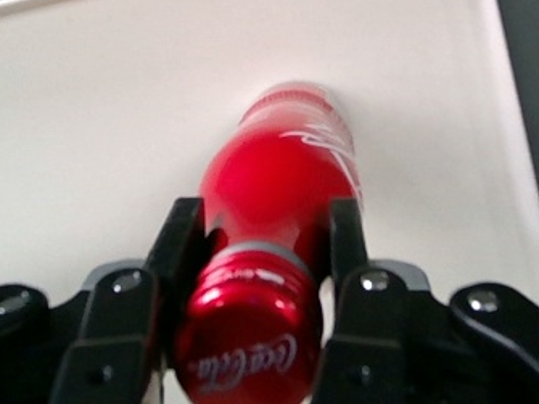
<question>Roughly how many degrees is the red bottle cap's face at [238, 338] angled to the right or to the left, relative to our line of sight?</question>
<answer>right by 2 degrees</answer>
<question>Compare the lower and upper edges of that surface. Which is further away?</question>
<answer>lower</answer>
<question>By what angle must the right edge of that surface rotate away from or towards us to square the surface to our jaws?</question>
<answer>turn it towards us by 8 degrees</answer>
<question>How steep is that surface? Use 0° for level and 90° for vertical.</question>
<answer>8 degrees</answer>
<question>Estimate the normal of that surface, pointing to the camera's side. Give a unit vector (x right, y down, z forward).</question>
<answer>[0.08, 0.23, -0.97]</answer>
